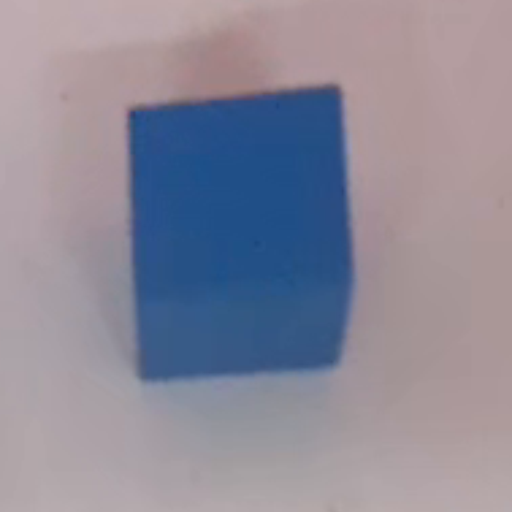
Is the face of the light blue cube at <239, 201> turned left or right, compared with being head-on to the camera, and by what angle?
Left by 2 deg.
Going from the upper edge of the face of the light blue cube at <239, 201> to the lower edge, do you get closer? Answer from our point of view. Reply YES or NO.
YES
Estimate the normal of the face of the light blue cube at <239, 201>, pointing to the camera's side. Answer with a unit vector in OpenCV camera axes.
x=-0.02, y=-0.40, z=-0.92
